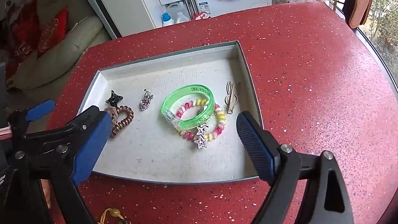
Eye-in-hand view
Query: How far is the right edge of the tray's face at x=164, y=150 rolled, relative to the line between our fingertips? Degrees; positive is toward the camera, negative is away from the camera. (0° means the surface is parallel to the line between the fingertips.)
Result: 19
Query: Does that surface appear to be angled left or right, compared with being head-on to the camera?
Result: left
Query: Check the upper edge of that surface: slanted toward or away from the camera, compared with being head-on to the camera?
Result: away
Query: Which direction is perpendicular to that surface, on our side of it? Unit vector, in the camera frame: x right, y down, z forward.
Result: (-0.21, -0.49, -0.85)
